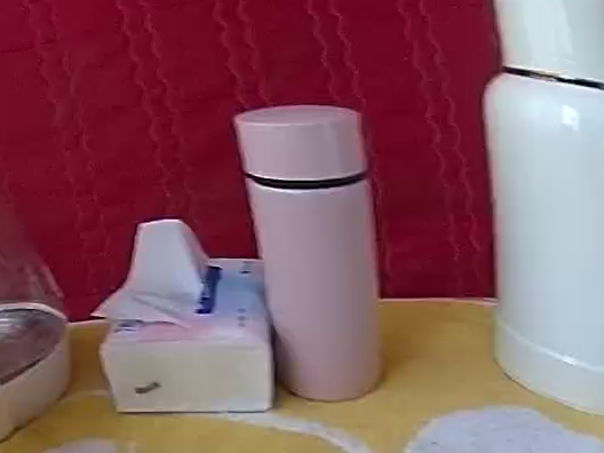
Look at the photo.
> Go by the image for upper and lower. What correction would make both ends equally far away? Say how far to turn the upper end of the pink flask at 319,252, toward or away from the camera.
Turn it away from the camera by 22 degrees
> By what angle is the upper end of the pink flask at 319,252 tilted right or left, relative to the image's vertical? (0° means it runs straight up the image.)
Left by 7 degrees
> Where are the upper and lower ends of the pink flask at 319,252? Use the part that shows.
295,105 and 331,402
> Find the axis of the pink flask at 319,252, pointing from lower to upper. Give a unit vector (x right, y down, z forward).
(-0.09, -0.94, -0.32)
